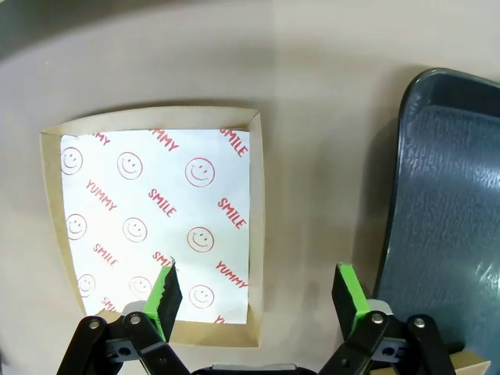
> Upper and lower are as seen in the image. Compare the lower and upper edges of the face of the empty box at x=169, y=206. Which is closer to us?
upper
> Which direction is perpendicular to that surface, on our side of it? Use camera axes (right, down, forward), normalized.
x=-0.05, y=0.25, z=-0.97
